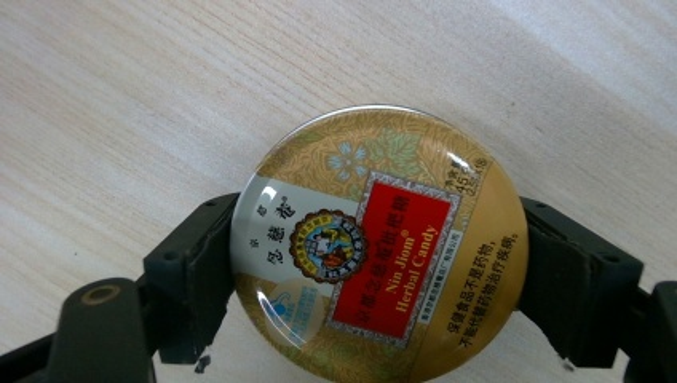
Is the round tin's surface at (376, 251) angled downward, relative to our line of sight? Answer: yes
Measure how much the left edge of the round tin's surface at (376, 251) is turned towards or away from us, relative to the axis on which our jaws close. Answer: 3 degrees away from us
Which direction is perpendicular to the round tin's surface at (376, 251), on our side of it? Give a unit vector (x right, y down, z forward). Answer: x=-0.04, y=0.17, z=-0.98
